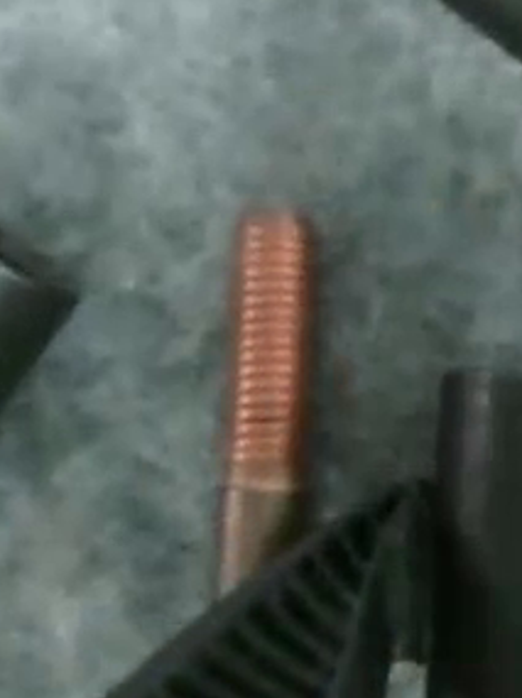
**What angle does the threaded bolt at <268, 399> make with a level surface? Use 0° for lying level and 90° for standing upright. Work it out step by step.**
Ends: upper <279, 210>; lower <256, 593>
Axis, lower to upper (right, down, forward): (0.05, -0.99, 0.09)
Up: (-0.25, -0.03, -0.97)
Result: 4°

